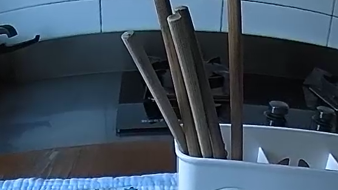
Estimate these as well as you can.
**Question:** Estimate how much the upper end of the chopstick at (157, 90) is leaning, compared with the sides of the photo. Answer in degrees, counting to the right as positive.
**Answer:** -27

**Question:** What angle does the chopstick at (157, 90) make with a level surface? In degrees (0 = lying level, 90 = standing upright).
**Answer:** 62°

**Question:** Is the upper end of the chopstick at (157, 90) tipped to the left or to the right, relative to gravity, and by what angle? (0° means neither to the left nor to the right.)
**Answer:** To the left by 22°

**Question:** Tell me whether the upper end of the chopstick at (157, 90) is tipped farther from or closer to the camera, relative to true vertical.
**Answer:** Closer to the camera

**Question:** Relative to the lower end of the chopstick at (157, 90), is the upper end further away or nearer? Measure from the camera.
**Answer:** Nearer

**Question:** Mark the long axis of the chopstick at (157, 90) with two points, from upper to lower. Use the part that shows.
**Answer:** (126, 31) and (186, 151)

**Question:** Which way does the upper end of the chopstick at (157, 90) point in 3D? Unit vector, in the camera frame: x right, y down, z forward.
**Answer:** [-0.34, -0.75, -0.57]

